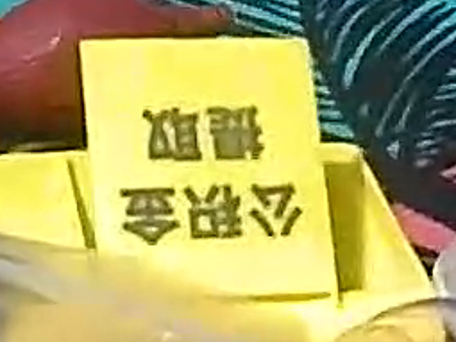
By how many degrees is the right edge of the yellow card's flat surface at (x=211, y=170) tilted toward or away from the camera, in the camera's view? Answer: away from the camera by 13°
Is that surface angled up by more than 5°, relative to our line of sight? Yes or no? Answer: yes
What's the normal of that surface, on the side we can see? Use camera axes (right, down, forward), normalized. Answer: x=0.23, y=-0.25, z=-0.94
